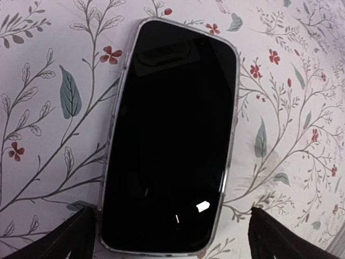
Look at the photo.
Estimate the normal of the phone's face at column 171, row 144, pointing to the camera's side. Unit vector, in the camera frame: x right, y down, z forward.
(0.26, -0.06, -0.96)
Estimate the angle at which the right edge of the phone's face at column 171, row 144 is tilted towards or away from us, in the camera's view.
away from us by 15°
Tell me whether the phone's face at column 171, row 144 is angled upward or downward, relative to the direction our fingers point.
upward
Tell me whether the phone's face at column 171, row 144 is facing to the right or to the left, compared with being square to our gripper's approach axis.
to the right
